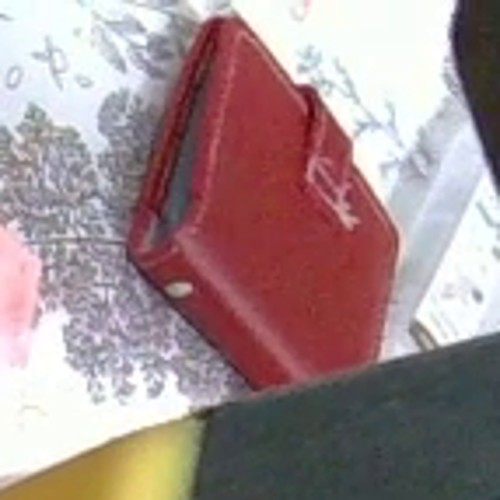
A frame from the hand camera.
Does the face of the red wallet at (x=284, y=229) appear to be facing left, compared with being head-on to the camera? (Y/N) N
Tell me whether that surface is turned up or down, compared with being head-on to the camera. Up
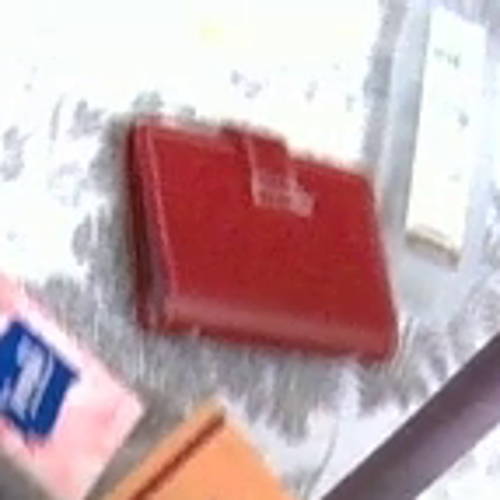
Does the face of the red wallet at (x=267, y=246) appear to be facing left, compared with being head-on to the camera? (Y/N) N
